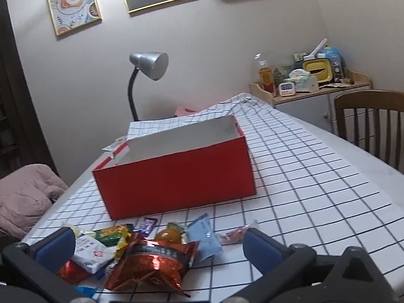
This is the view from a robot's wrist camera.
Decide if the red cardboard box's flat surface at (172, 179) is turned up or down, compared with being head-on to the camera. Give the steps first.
Normal (right, down, forward): x=-0.01, y=0.37, z=-0.93
Result: down
